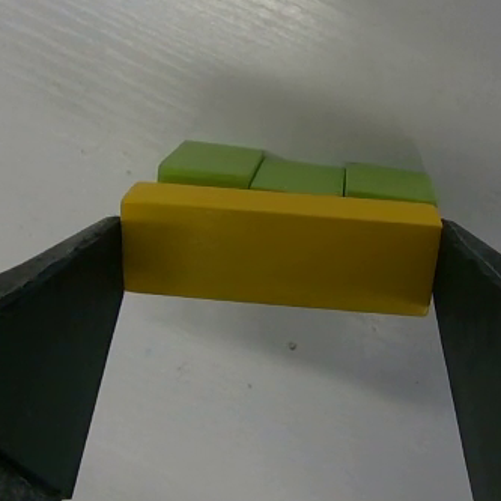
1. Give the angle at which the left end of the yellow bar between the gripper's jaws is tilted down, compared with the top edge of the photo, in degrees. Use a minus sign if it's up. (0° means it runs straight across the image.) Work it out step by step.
Ends: left (x=117, y=233); right (x=438, y=267)
Result: -6
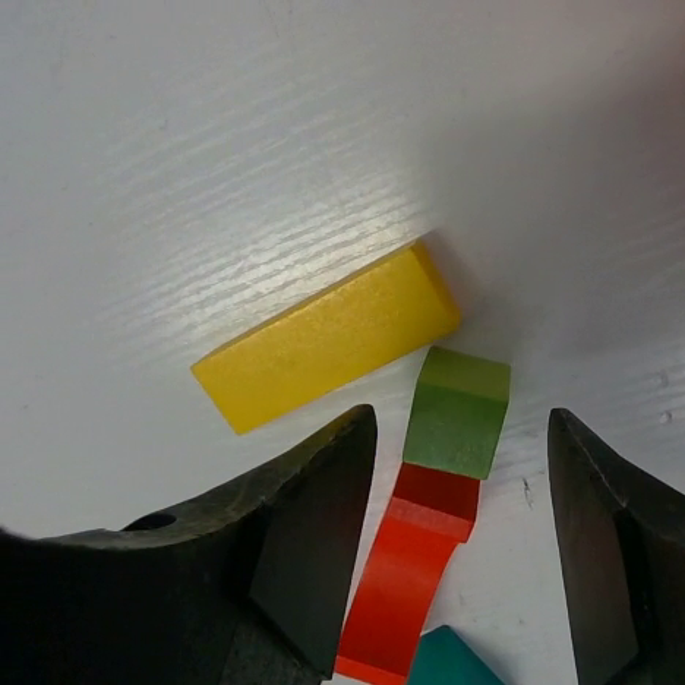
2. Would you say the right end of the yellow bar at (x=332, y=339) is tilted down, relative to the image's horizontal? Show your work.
Ends: right (x=442, y=279); left (x=213, y=405)
Result: no
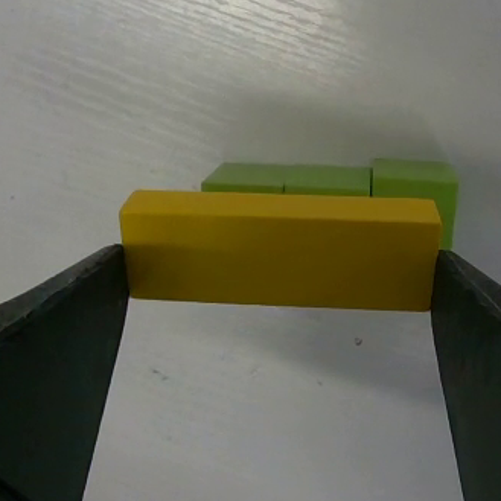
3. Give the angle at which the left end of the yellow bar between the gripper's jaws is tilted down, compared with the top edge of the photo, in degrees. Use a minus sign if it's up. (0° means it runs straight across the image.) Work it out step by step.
Ends: left (x=118, y=247); right (x=440, y=256)
Result: -2
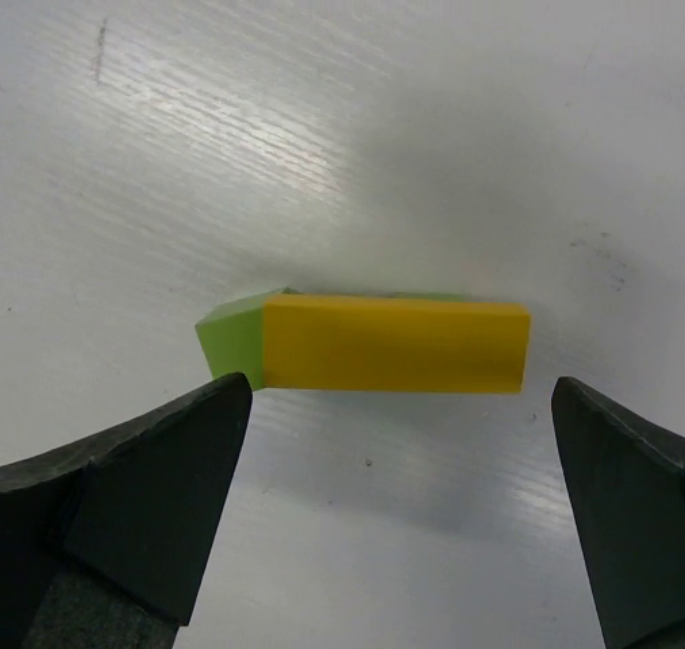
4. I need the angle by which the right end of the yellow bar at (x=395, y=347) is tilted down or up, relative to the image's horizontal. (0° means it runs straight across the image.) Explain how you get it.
Ends: right (x=527, y=352); left (x=260, y=340)
Result: 3 degrees down
